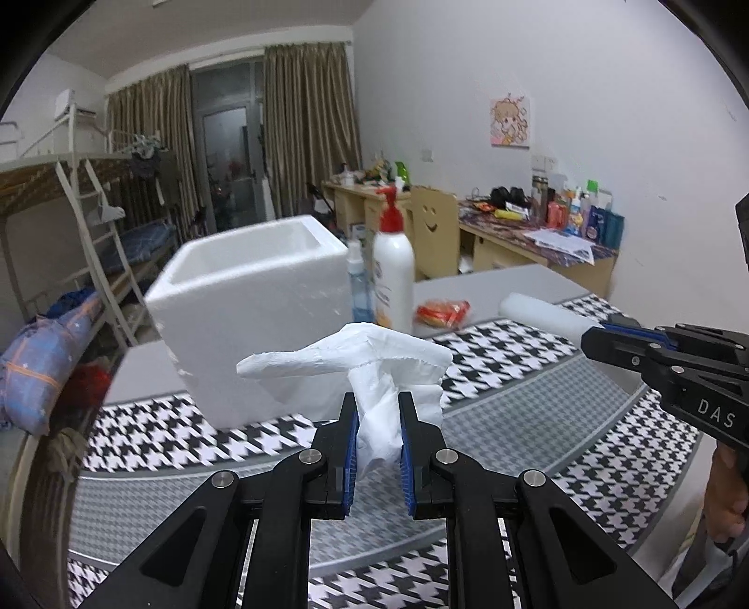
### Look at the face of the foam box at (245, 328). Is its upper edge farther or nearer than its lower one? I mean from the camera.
Nearer.

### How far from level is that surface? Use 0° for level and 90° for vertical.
89°.

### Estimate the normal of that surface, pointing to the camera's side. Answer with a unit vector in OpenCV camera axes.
x=0.38, y=0.44, z=-0.81

